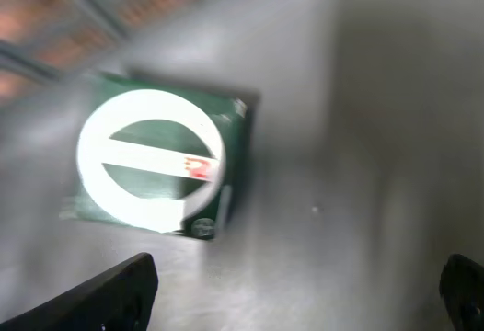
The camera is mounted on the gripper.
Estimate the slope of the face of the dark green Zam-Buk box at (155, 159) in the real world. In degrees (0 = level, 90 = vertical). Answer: 1 deg
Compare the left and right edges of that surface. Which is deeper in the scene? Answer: the left edge
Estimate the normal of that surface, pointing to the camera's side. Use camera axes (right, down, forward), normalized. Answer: [-0.08, 0.00, -1.00]
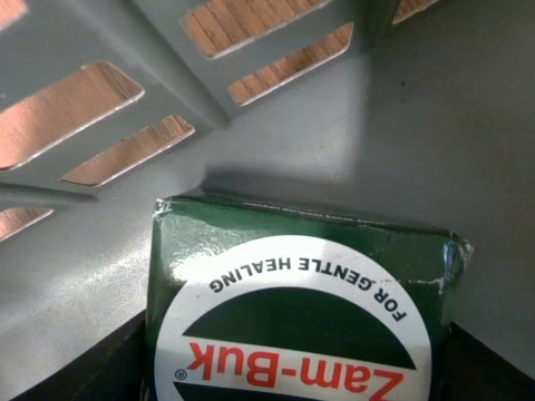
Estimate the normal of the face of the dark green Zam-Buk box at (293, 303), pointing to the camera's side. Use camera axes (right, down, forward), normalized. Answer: [-0.07, 0.01, -1.00]
